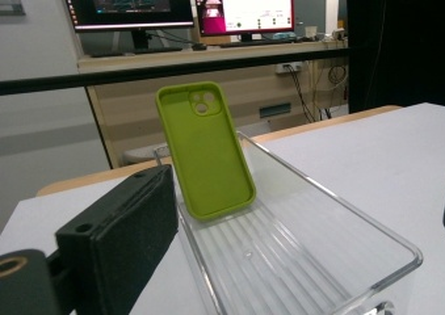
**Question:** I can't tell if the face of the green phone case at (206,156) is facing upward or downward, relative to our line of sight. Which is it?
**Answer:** up

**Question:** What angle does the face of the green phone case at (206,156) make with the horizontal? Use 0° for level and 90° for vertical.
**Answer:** 52°

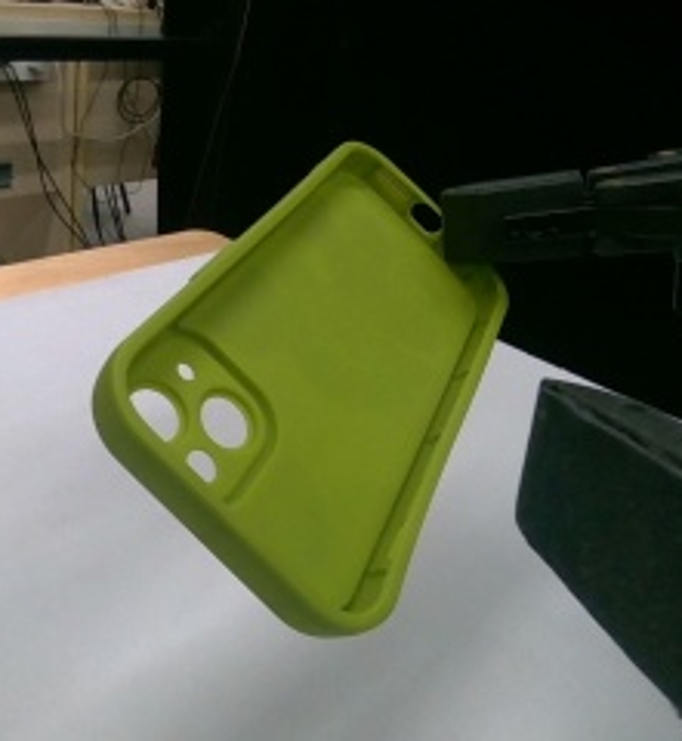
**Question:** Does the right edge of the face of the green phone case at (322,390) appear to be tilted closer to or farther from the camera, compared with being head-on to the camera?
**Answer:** farther

